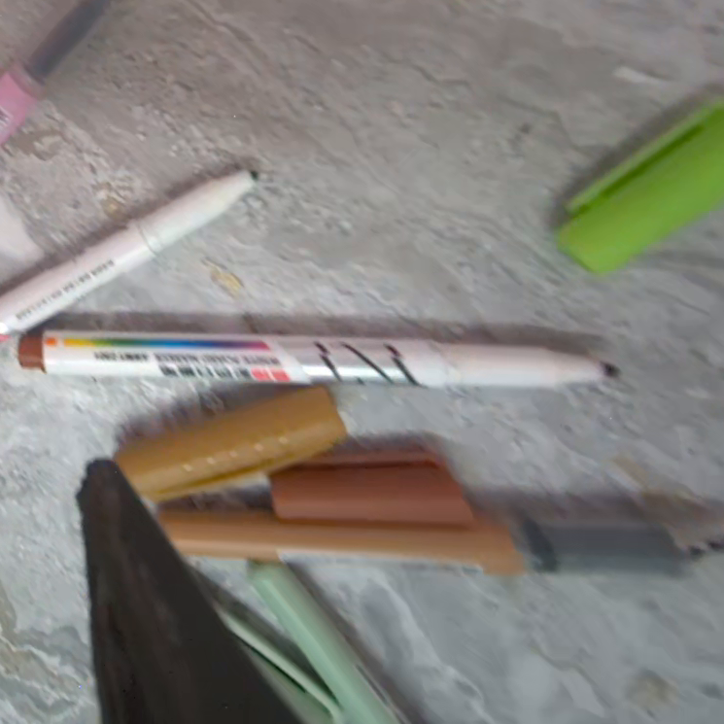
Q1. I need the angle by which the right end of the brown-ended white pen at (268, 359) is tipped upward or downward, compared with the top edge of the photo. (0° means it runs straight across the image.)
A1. down by 2°

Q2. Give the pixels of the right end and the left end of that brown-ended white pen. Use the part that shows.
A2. (617, 370) and (18, 351)

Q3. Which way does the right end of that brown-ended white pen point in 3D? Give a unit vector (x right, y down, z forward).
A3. (0.98, -0.06, 0.21)

